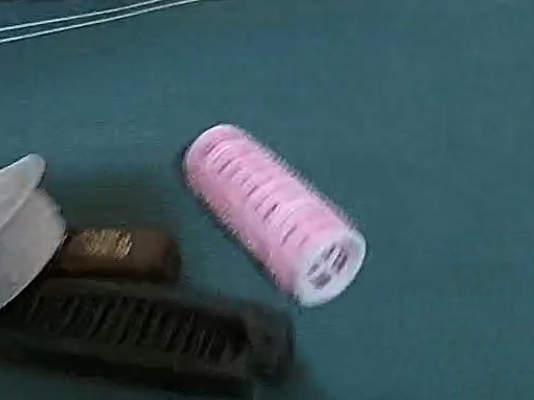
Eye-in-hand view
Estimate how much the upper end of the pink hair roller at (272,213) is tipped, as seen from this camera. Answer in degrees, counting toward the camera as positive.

-38

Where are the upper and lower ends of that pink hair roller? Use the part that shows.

(197,138) and (345,289)

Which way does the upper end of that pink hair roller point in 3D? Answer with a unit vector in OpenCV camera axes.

x=-0.56, y=-0.55, z=0.62

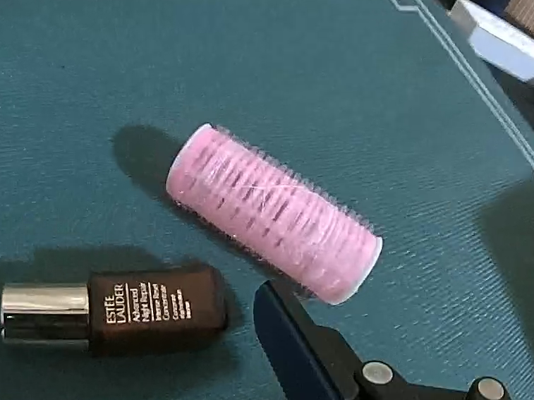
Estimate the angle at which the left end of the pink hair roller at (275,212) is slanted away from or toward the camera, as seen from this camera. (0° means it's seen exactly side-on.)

4 degrees toward.

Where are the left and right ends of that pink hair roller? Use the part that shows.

(181,147) and (366,279)

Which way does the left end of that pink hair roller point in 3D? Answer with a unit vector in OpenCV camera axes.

x=-0.82, y=-0.57, z=-0.03

